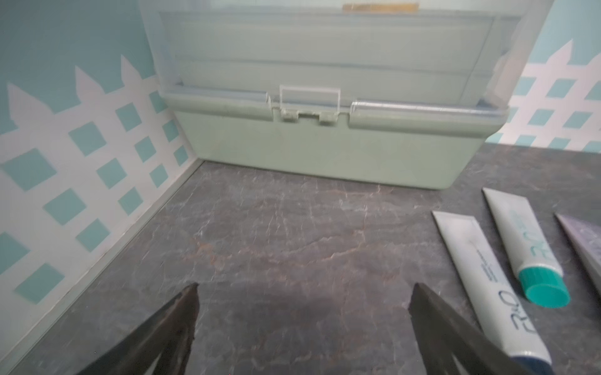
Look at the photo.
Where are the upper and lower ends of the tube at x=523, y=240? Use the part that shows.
x=500, y=184 and x=551, y=308

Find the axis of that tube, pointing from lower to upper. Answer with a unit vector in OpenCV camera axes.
x=0.46, y=-0.54, z=0.71

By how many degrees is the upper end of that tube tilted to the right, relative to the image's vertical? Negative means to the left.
-22

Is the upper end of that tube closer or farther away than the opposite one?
Farther away

